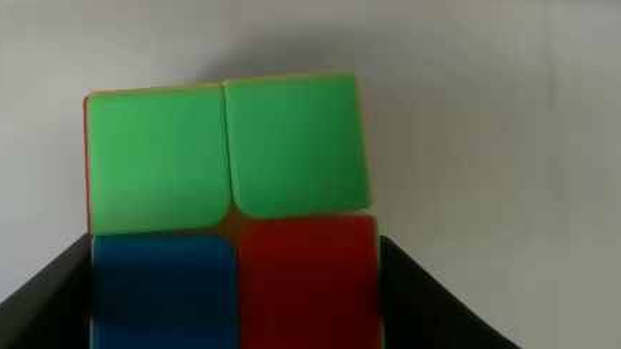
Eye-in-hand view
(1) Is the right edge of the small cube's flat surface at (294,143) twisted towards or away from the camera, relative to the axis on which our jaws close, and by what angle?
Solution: Away from the camera by 1 degree
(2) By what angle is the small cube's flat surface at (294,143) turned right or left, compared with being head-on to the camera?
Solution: Right by 8 degrees
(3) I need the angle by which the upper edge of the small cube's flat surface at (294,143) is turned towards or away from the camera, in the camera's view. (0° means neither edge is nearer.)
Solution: Away from the camera by 5 degrees
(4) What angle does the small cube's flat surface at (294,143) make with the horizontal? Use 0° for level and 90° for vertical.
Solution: 7 degrees
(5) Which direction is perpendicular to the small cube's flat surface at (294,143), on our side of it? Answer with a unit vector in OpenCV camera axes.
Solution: (0.17, -0.03, -0.99)
